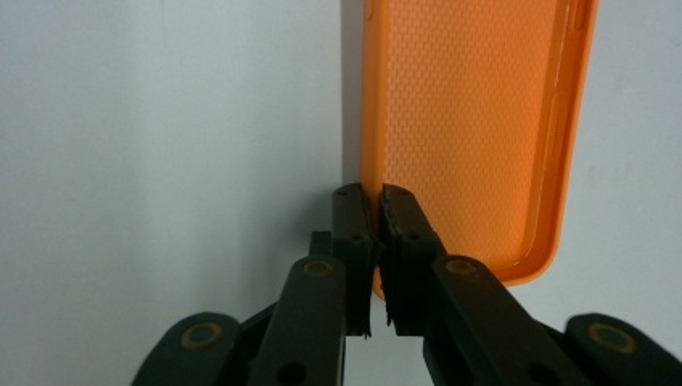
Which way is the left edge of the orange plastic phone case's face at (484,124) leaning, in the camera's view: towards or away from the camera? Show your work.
Normal (right, down, forward): x=0.27, y=0.17, z=-0.95
Result: Towards the camera
